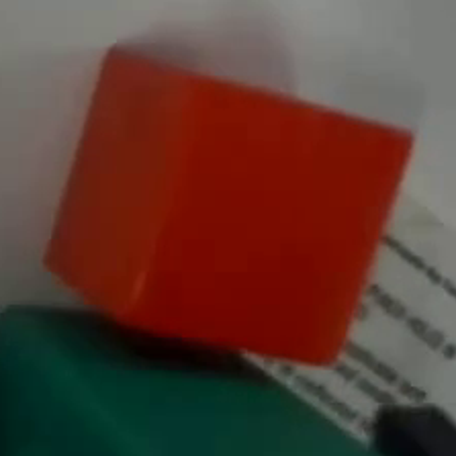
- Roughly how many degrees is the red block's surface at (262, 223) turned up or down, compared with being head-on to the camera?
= 15° down.
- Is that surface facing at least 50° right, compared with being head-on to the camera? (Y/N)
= N
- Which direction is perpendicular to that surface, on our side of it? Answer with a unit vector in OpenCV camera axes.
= x=0.40, y=0.23, z=-0.89
